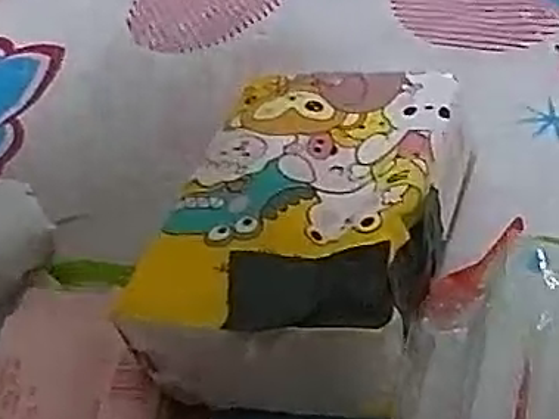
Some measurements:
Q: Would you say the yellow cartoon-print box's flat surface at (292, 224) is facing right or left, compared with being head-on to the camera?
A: Left
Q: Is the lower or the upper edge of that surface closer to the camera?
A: The lower edge
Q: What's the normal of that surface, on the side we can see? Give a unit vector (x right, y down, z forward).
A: [-0.25, -0.70, -0.67]
